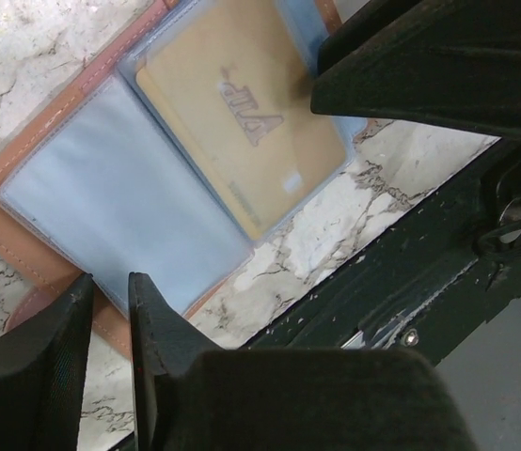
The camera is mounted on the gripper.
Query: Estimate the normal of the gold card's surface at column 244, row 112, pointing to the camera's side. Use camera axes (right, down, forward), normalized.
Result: [0.59, 0.29, -0.76]
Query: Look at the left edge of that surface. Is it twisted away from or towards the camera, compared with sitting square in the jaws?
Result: Towards.
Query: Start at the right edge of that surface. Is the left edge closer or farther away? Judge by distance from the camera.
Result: Closer.
